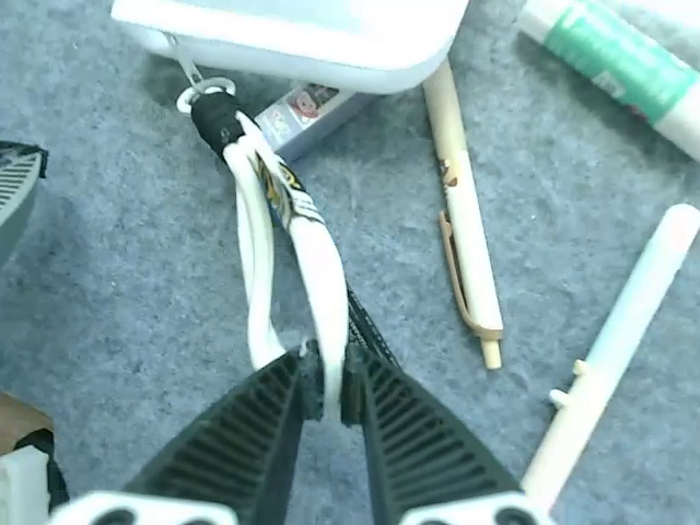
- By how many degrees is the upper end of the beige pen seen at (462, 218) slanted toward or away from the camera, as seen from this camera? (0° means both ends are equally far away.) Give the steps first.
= Ends: upper (436, 62); lower (489, 369)
Axis, lower to upper (right, down, forward): (-0.16, -0.99, 0.05)
Result: away from the camera by 6 degrees
